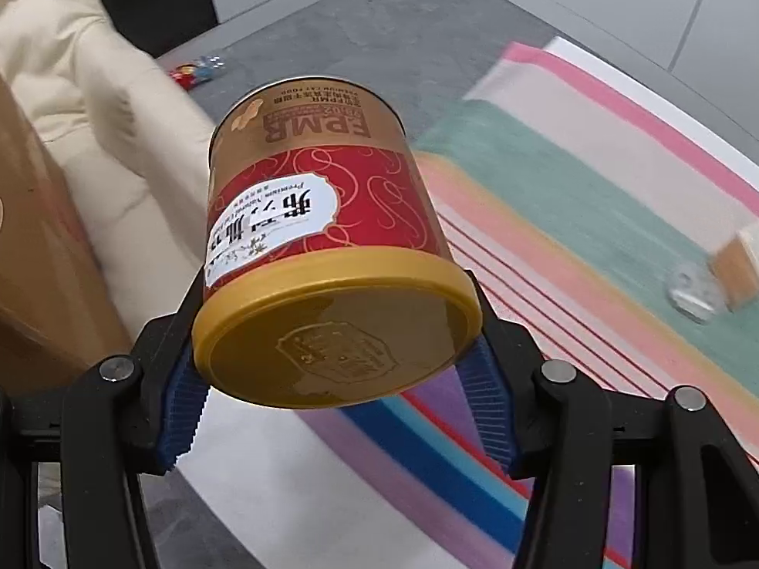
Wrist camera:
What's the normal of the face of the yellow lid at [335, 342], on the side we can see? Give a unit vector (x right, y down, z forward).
(0.21, 0.80, -0.56)

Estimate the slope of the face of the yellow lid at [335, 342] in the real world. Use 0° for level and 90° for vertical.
79°

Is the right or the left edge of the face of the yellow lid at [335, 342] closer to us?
left

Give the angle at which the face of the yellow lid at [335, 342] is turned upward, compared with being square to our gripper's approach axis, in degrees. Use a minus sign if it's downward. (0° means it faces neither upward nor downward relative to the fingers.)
-24

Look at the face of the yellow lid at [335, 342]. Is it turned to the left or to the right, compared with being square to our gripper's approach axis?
right

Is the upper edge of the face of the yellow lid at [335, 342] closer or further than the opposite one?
closer

